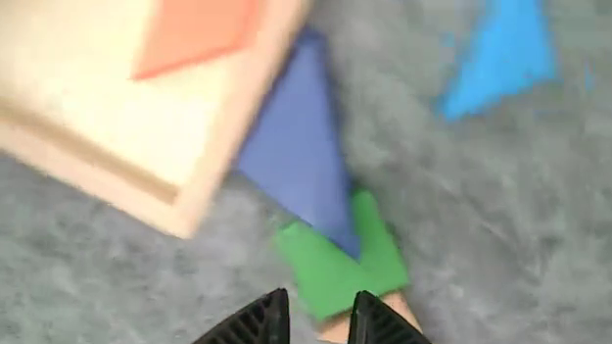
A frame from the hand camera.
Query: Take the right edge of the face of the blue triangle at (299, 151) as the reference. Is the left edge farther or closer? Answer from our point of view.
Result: Farther.
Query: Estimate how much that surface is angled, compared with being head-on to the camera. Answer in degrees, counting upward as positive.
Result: 0
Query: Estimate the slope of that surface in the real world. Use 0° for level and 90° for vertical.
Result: 15°.
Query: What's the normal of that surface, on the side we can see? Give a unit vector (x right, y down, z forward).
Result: (-0.21, 0.04, -0.98)
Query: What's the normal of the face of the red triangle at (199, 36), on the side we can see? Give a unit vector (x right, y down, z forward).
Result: (-0.03, 0.23, -0.97)
